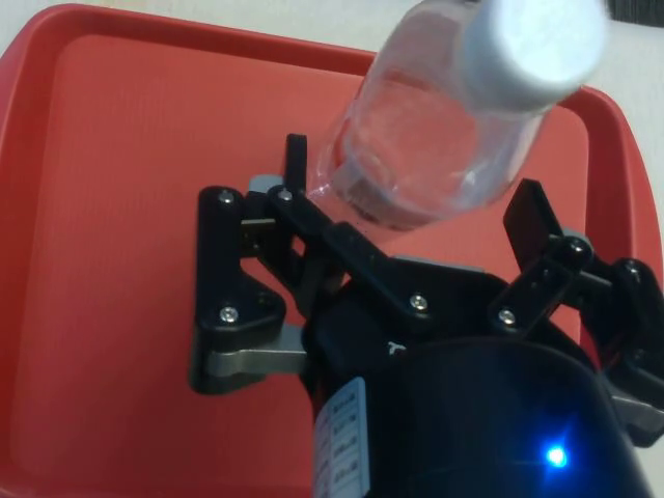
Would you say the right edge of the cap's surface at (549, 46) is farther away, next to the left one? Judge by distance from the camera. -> Yes.
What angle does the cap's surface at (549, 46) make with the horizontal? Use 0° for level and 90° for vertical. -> 2°.
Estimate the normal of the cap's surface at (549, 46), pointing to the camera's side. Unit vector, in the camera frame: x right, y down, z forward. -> x=0.19, y=-0.06, z=-0.98
